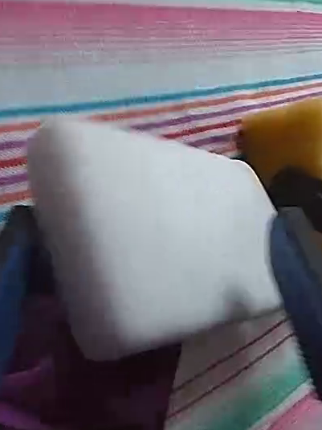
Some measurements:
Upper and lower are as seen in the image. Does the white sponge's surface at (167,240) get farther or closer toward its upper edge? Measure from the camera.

Farther.

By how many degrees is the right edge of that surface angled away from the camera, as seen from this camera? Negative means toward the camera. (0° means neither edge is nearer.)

49

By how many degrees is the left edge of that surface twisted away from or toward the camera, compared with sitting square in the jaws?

44° toward the camera.

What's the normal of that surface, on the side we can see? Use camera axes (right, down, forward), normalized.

[0.72, -0.32, -0.62]

